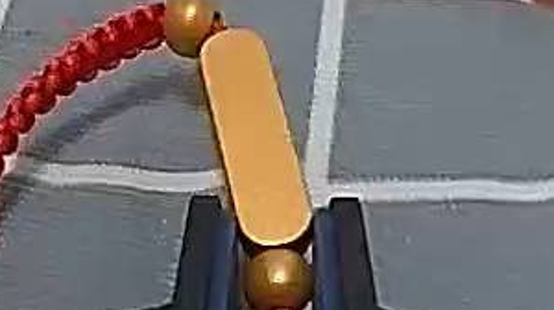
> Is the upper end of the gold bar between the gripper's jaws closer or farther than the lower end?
farther
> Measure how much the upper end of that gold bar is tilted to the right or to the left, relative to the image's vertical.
to the left by 15 degrees
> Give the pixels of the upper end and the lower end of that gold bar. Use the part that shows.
x=224, y=29 and x=283, y=251
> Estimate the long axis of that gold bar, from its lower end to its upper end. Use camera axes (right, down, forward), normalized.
[-0.20, -0.69, 0.70]
